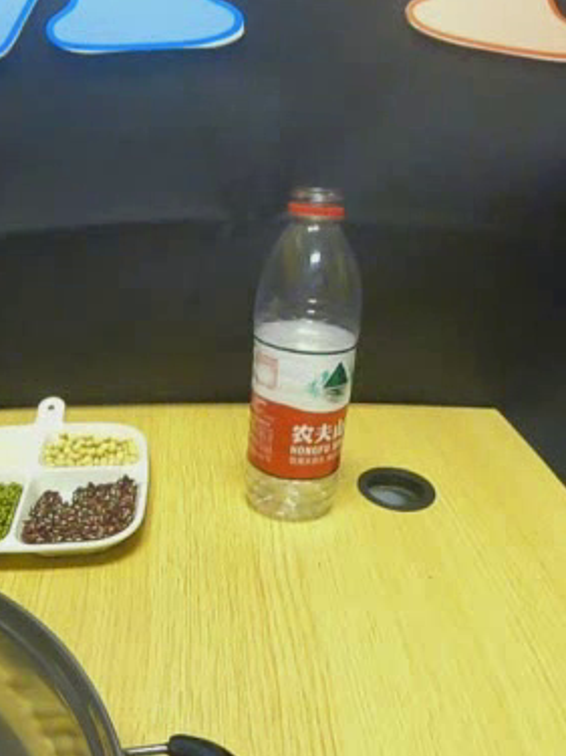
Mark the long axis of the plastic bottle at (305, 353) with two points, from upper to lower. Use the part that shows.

(313, 187) and (288, 519)

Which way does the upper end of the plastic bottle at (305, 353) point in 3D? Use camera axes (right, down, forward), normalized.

(0.07, -0.97, -0.22)

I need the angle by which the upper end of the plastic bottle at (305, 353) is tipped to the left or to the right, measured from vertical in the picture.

to the right by 4 degrees

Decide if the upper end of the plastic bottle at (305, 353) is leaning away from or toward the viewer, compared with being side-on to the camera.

toward the viewer

